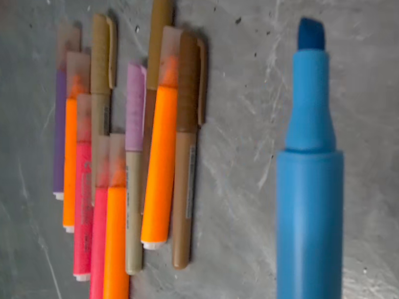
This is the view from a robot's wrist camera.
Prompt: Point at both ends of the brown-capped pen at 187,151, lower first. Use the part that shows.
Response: 179,269 and 195,33

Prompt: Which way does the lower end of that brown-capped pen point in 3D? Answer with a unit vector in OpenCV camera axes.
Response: (-0.07, 1.00, 0.04)

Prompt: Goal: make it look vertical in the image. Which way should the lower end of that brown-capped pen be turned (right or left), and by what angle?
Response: turn it right by 4°

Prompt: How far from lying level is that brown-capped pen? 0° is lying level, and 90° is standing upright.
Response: 1°

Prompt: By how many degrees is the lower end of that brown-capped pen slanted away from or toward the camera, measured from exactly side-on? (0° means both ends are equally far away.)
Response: away from the camera by 3°

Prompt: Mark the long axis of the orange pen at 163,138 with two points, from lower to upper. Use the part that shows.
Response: 154,249 and 173,27

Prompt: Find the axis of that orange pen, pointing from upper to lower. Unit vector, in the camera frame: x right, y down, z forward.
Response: (-0.09, 1.00, 0.03)

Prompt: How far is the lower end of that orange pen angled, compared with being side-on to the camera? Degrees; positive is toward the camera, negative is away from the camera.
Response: -1

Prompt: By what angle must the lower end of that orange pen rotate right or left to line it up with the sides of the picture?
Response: turn it right by 5°

